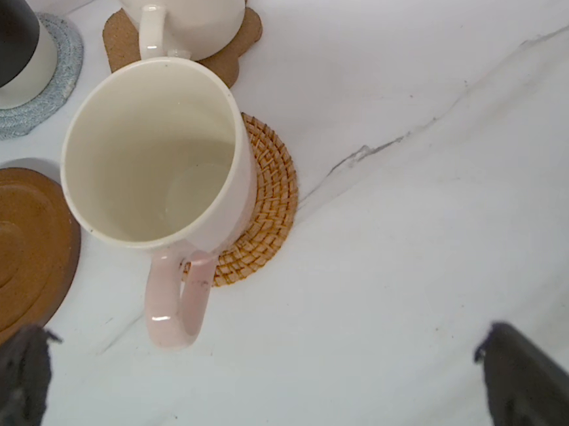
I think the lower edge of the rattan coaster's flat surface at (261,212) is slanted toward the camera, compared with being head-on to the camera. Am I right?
yep
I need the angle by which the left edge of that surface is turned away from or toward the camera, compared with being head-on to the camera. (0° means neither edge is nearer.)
8° away
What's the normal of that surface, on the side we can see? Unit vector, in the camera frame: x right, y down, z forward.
x=-0.08, y=-0.22, z=-0.97
